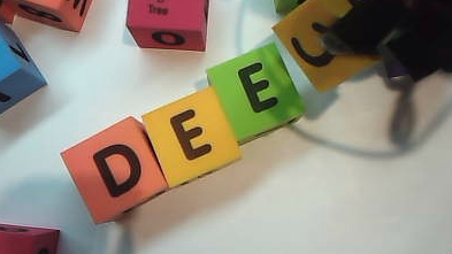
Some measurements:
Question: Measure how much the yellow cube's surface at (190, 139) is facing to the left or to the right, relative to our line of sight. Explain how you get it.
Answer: Normal (right, down, forward): [0.00, -0.12, -0.99]
Result: to the left by 4 degrees

